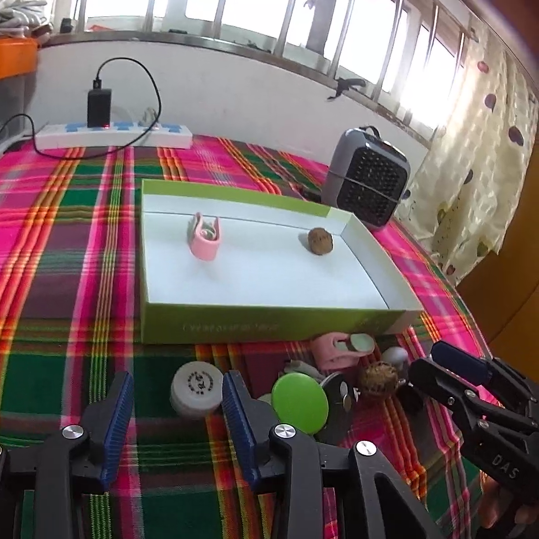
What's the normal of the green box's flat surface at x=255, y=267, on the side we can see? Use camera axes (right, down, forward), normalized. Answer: x=0.37, y=-0.71, z=-0.60
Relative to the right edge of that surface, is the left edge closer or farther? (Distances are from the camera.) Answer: closer
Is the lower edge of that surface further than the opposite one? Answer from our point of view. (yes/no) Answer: no
